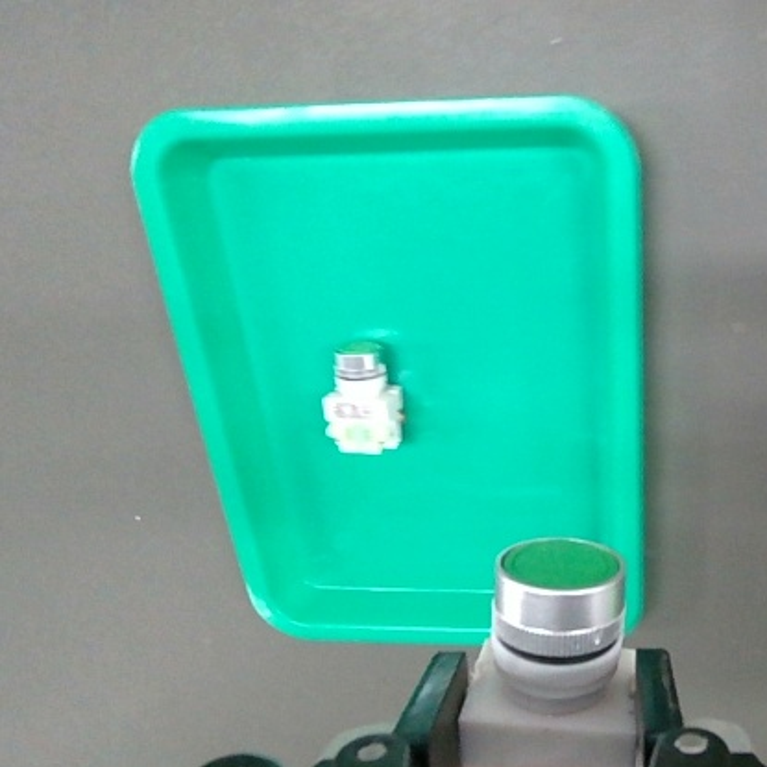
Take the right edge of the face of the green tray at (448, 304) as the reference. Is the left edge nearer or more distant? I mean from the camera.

more distant

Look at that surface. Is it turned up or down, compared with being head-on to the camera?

down

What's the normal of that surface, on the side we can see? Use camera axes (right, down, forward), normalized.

x=-0.34, y=0.34, z=-0.88

